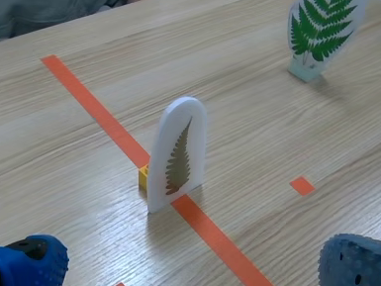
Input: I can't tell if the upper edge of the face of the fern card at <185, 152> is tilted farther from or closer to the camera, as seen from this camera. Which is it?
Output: closer
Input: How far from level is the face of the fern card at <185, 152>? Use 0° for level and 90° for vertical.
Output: 90°
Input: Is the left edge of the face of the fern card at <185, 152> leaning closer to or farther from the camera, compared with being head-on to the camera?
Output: closer
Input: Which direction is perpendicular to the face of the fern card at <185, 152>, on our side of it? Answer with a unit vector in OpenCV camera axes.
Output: [0.63, 0.58, -0.51]
